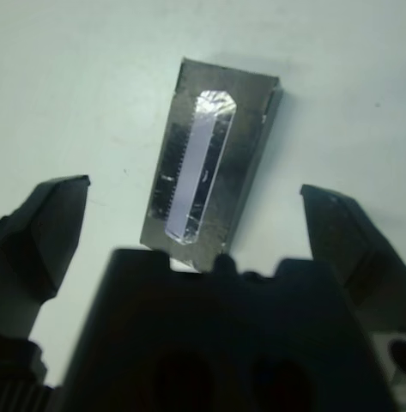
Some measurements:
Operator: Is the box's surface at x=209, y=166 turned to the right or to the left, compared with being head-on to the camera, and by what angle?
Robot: To the left by 19 deg
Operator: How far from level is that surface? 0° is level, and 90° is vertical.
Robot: 1 deg
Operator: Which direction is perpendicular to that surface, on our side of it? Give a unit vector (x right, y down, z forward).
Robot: x=-0.36, y=0.16, z=-0.92
